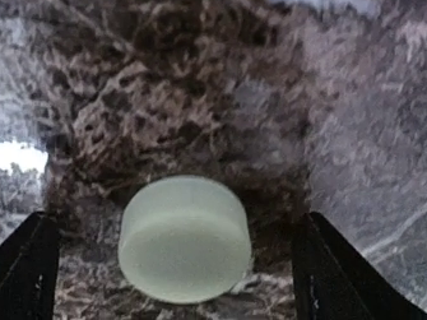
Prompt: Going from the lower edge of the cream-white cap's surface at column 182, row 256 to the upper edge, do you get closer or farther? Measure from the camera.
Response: Closer

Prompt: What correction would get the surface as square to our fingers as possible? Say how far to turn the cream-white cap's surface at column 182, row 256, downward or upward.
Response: Turn it down by 24°

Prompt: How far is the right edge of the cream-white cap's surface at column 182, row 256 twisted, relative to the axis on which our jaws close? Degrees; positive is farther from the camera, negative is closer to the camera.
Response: -3

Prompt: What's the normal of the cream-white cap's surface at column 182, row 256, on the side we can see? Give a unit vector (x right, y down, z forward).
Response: (0.03, 0.35, -0.94)

